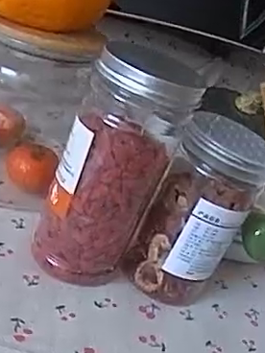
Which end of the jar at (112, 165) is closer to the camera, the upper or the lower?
upper
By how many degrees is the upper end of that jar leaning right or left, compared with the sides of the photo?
24 deg right
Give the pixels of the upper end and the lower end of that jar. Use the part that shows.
(162, 54) and (62, 280)
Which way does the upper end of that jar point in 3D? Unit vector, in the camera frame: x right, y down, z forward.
x=0.38, y=-0.83, z=-0.41
